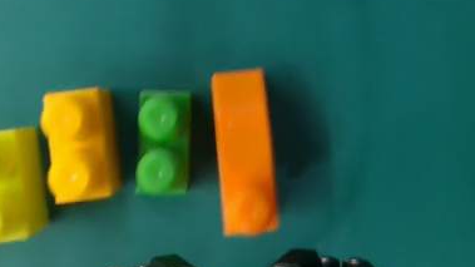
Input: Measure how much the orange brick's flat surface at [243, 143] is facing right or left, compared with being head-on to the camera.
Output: 5° right
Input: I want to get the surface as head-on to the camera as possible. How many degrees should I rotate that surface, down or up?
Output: Turn it 8° down
